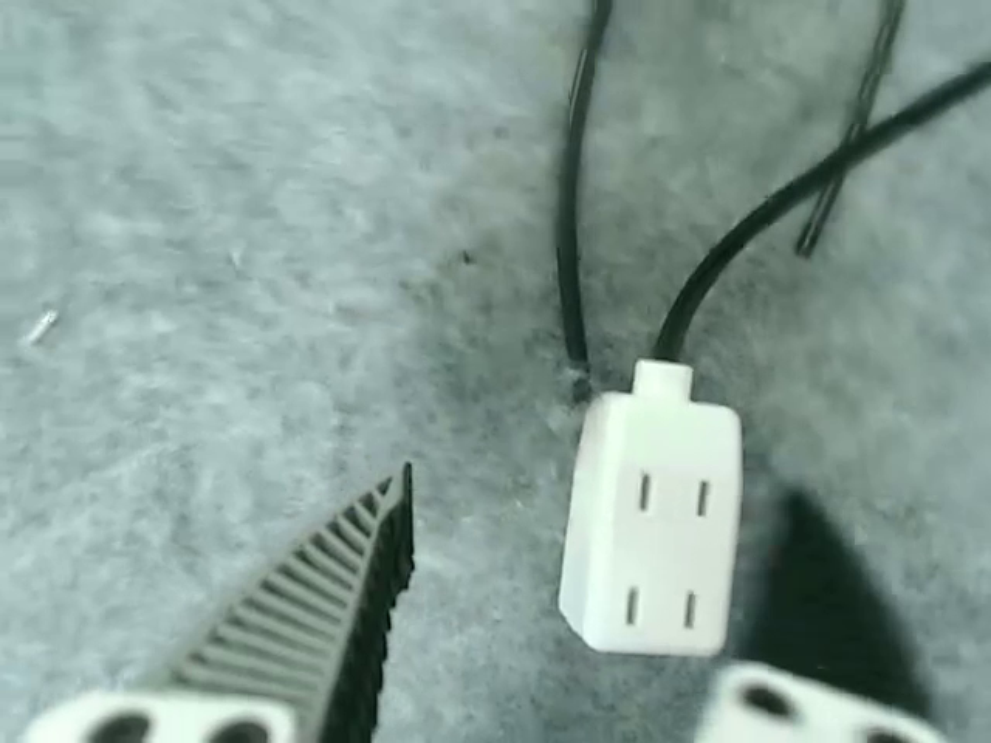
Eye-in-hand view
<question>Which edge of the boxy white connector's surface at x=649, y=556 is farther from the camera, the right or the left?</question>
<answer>The right edge</answer>
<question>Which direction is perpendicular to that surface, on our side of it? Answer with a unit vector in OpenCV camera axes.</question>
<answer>[0.08, 0.03, -1.00]</answer>
